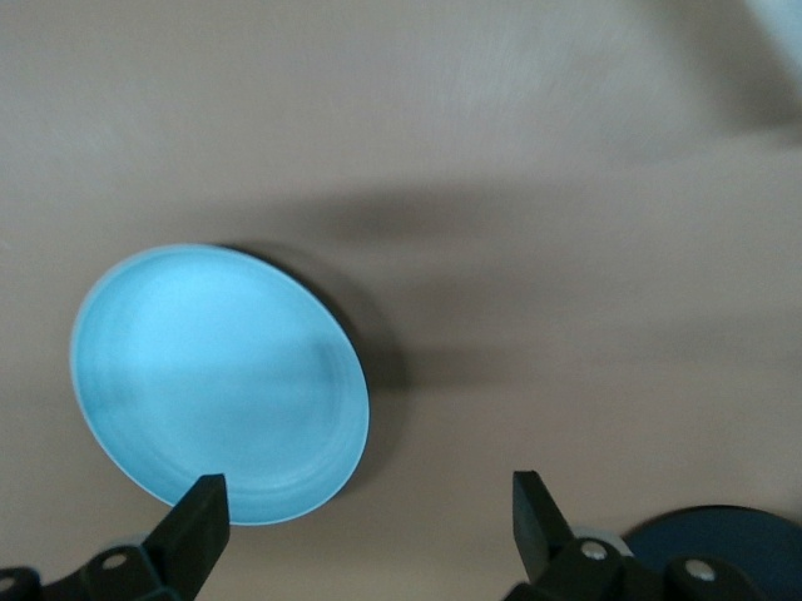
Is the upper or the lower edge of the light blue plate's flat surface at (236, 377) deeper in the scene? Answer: Lower
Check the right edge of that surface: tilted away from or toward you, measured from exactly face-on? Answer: Toward
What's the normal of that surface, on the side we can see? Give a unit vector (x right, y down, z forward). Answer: [-0.13, 0.29, -0.95]
